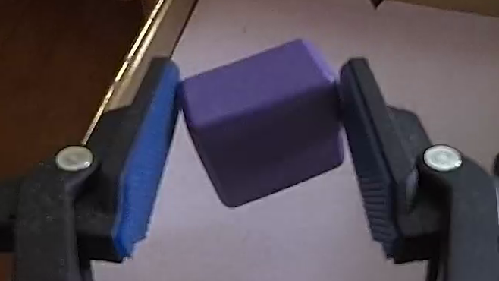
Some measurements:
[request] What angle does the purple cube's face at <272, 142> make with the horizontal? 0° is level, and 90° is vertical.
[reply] 70 degrees
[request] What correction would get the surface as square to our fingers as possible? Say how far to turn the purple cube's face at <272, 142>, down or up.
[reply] turn it 8 degrees up
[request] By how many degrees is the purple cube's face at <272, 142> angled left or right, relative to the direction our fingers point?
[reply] 15 degrees right
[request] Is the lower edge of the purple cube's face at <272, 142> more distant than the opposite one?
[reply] yes
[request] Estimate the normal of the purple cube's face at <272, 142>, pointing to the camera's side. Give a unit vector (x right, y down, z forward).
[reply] [0.24, 0.70, -0.67]
